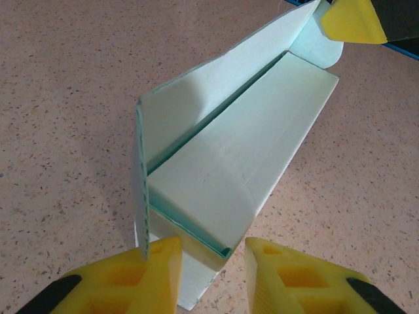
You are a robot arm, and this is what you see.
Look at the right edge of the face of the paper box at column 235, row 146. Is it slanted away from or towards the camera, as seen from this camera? Away from the camera.
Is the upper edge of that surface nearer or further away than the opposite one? Further away.
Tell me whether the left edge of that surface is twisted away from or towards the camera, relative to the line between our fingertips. Towards the camera.
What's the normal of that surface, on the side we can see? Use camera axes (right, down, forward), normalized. [0.26, -0.56, -0.79]
